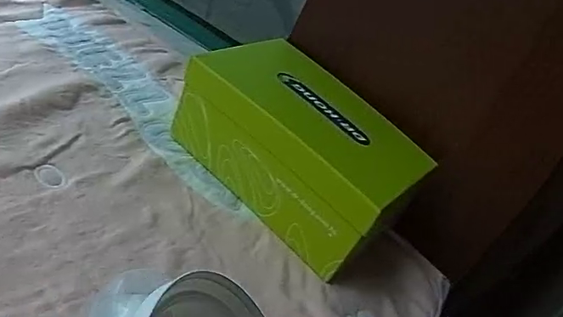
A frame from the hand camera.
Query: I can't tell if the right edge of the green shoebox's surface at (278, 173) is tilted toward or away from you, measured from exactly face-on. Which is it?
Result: toward
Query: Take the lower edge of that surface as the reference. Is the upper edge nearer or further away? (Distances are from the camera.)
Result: nearer
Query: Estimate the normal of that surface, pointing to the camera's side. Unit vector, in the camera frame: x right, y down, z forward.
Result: (-0.57, 0.26, -0.78)
